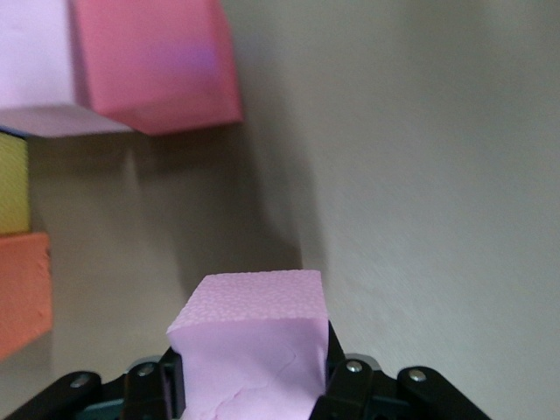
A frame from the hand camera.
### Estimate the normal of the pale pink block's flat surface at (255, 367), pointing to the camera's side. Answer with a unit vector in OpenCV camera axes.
(-0.05, 0.08, -1.00)

